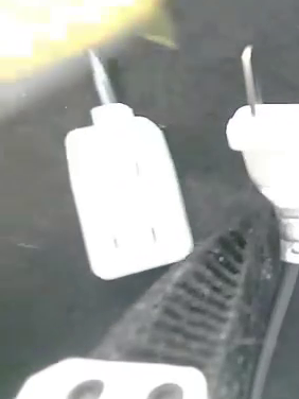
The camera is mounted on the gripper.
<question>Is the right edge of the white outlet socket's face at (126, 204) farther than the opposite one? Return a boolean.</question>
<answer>false</answer>
